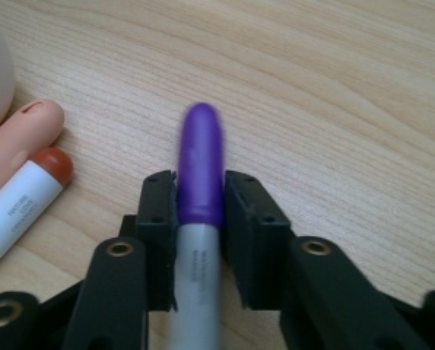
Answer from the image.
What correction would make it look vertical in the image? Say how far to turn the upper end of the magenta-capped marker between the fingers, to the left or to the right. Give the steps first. Ends: upper [203, 104]; lower [198, 225]
Result: turn it 2° left
